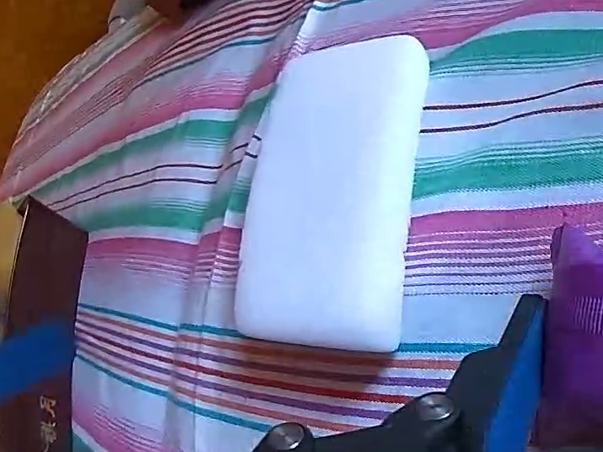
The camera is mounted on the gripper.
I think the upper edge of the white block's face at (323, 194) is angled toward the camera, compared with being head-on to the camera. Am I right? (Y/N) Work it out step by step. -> Normal (right, down, forward): [-0.68, -0.27, -0.68]
Result: N
